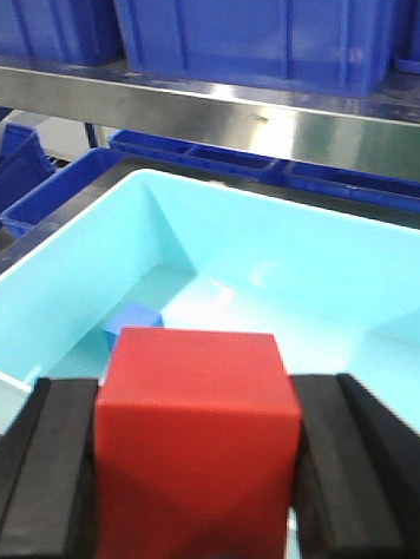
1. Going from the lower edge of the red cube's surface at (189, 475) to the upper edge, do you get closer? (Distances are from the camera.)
Yes
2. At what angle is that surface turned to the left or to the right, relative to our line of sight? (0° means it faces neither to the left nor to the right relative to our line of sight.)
Right by 2 degrees
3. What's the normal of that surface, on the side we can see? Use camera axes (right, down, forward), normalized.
(0.06, 0.36, -0.93)
